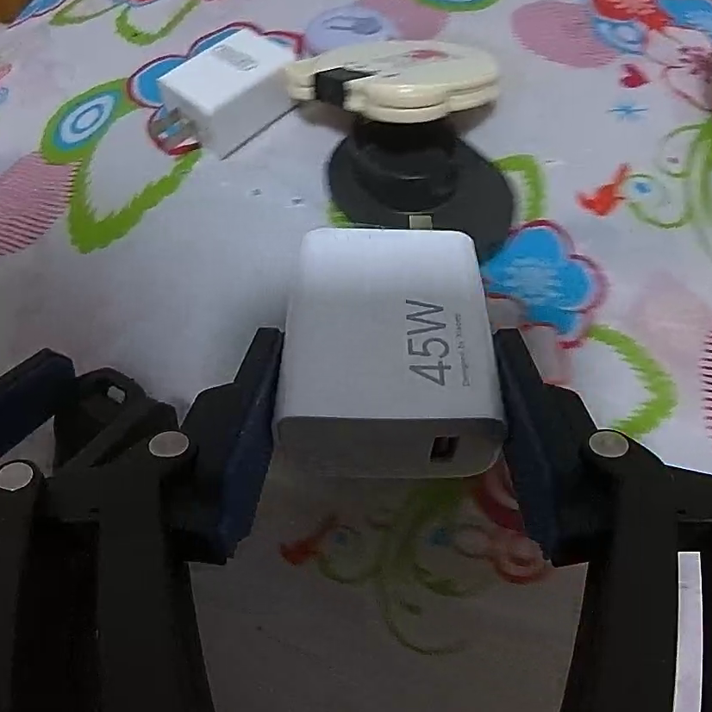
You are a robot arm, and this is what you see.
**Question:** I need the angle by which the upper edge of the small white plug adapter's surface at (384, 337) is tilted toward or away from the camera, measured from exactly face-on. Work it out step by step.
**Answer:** Normal (right, down, forward): x=-0.03, y=-0.58, z=-0.81
Result: 38° away

